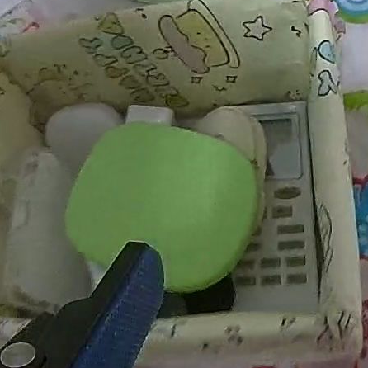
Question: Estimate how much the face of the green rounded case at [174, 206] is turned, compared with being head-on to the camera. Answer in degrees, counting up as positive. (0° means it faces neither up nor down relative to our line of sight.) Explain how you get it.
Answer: Normal (right, down, forward): [-0.32, -0.40, -0.86]
Result: 23

